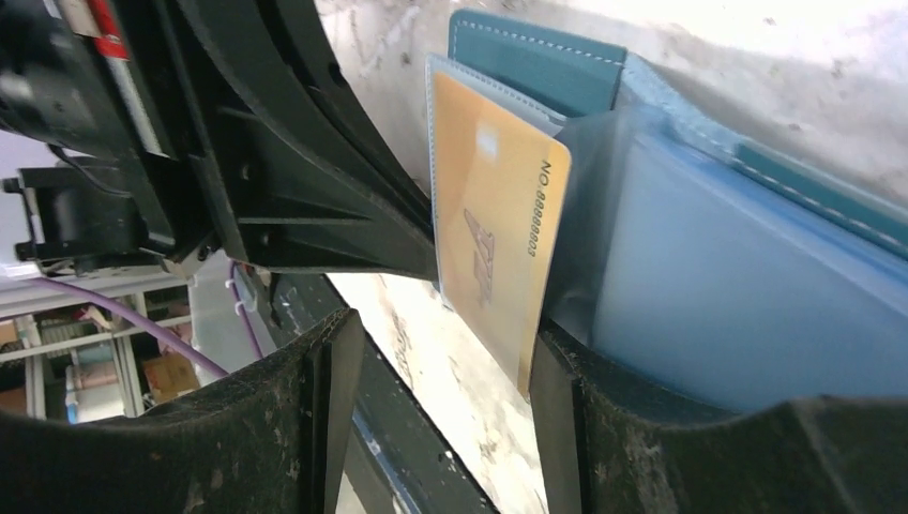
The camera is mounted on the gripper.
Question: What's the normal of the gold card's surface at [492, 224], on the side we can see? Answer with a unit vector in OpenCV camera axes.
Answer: [-0.86, 0.32, -0.40]

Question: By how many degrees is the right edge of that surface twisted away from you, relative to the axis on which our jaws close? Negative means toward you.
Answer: -59

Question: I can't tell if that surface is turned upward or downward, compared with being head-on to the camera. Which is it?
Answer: Down.

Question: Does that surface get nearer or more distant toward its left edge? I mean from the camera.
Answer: More distant.

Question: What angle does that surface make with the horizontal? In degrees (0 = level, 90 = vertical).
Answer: 15°.

